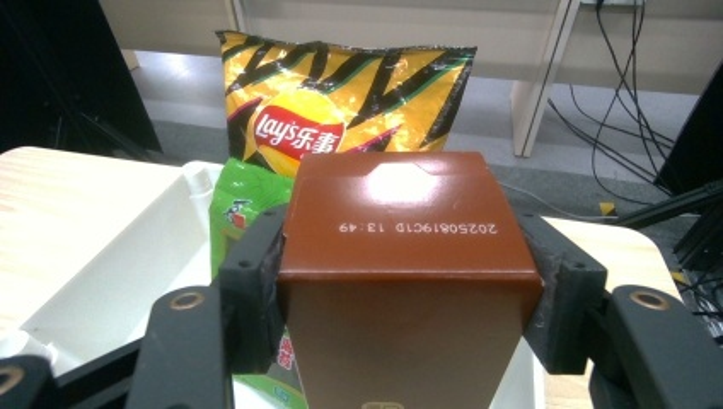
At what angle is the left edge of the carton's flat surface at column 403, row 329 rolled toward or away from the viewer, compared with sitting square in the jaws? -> 1° away
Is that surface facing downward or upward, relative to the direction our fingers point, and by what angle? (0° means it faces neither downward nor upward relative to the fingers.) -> 18° down
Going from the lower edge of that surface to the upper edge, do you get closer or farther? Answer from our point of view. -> Closer
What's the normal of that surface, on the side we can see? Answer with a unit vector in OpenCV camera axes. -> (-0.01, 0.59, -0.81)
